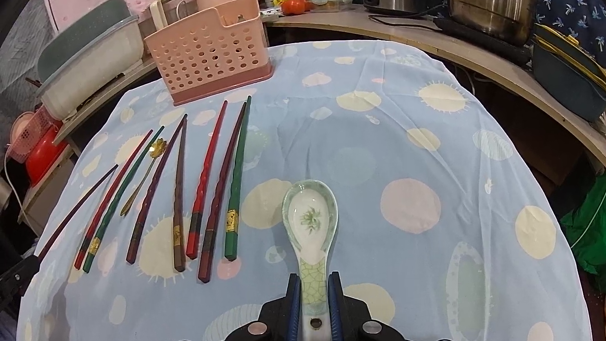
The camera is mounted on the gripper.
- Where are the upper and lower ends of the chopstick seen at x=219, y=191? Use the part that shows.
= x=245, y=102 and x=202, y=282
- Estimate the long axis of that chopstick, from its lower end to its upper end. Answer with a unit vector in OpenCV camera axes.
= (-0.04, -0.67, 0.74)
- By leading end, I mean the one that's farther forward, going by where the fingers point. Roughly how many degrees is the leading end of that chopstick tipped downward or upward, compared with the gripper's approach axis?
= Up by 40 deg.
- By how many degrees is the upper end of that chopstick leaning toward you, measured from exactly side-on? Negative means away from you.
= -48
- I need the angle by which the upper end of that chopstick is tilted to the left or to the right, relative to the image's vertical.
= Right by 13 deg.
